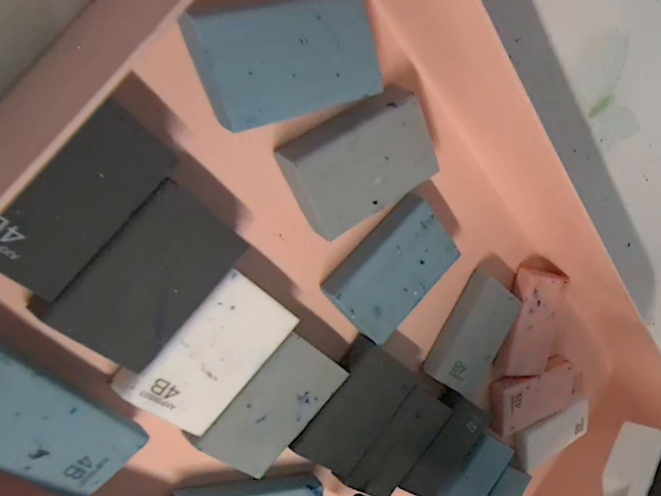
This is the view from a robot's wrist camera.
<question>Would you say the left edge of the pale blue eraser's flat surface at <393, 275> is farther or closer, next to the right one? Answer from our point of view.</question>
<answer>Closer</answer>
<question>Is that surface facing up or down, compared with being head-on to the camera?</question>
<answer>Down</answer>
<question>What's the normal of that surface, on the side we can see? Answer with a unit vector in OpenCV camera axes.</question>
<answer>[0.47, 0.27, -0.84]</answer>
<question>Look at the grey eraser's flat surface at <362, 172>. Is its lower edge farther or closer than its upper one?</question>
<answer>Farther</answer>
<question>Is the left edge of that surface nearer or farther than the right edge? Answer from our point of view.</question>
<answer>Nearer</answer>
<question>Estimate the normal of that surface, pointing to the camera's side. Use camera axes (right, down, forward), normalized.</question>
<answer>[0.49, 0.33, -0.81]</answer>
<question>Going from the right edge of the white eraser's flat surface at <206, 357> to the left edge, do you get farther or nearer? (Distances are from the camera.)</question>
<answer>Nearer</answer>
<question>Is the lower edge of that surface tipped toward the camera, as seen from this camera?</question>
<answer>No</answer>
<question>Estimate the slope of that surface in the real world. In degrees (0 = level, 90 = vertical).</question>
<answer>1 degree</answer>
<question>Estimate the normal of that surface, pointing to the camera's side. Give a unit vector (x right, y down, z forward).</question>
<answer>[0.48, 0.32, -0.81]</answer>
